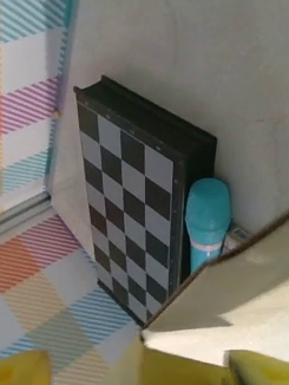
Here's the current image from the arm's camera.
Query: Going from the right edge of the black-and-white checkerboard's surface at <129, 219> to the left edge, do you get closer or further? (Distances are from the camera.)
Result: Further
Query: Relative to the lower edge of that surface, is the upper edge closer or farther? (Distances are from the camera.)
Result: Closer
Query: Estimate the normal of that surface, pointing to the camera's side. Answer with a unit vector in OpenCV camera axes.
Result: (-0.75, 0.43, -0.50)
